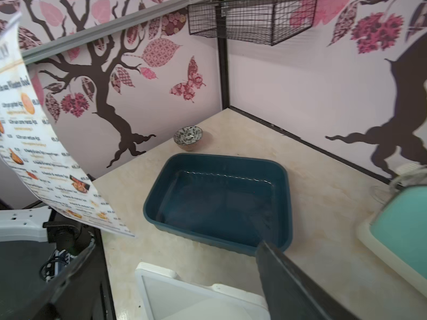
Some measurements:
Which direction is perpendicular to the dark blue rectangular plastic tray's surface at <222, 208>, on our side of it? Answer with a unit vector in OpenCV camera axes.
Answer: x=-0.10, y=-0.71, z=-0.70
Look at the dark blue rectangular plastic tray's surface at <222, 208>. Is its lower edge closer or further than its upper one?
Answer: closer
